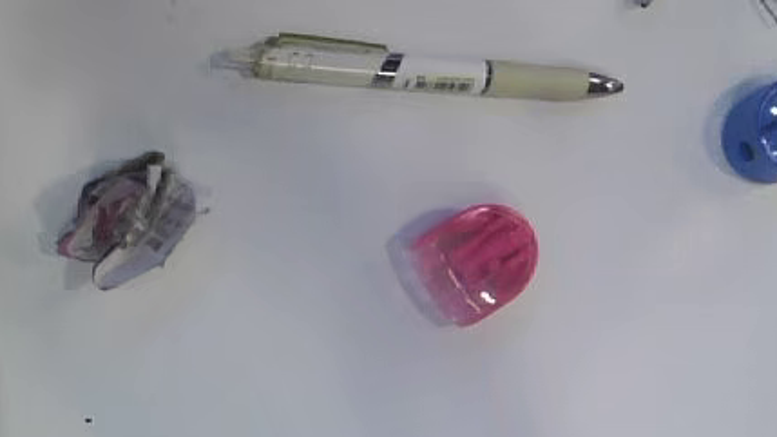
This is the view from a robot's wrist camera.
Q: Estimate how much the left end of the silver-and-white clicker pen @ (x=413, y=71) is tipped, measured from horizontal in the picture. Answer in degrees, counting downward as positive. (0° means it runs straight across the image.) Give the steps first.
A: Ends: left (x=216, y=50); right (x=621, y=93)
Result: -6
